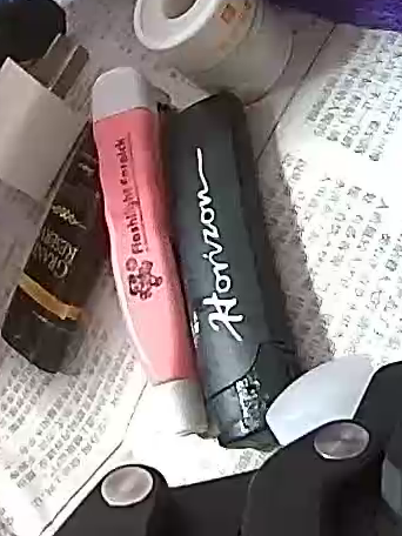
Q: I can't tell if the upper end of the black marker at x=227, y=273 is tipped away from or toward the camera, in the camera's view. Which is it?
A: away from the camera
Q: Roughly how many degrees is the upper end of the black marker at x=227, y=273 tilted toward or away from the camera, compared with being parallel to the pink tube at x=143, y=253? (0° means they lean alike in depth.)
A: away from the camera by 6°
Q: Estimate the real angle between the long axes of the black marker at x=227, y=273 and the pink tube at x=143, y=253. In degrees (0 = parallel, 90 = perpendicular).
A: 7°
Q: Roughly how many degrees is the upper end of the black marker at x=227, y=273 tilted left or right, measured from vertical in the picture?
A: left by 9°
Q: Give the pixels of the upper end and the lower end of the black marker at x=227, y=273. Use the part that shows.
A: x=206, y=94 and x=265, y=449
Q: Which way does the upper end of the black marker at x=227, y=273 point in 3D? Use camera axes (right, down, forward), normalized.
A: (-0.12, -0.92, 0.38)
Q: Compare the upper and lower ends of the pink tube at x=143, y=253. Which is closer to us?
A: the lower end
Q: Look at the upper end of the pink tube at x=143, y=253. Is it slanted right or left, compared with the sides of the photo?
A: left
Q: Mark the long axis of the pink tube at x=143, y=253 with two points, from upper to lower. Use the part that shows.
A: x=120, y=68 and x=187, y=434
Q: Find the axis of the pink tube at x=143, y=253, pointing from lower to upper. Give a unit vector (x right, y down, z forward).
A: (-0.20, -0.94, 0.29)
